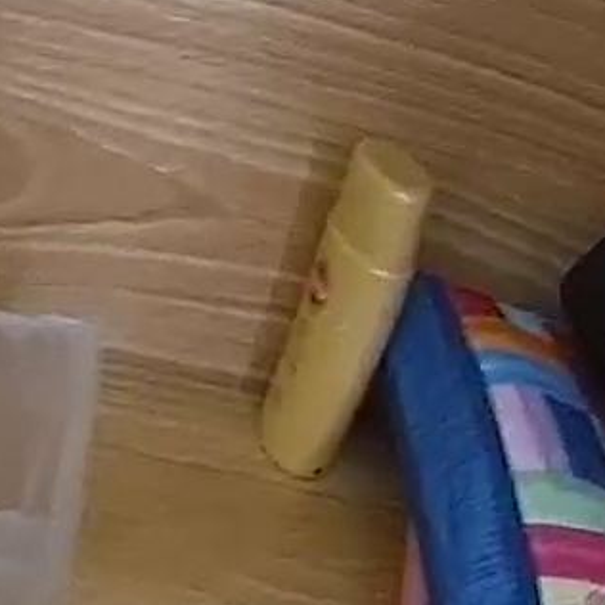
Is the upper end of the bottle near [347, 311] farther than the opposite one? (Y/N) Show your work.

Ends: upper [399, 148]; lower [286, 470]
Axis, lower to upper (right, down, forward): [0.31, -0.84, -0.44]
Result: N

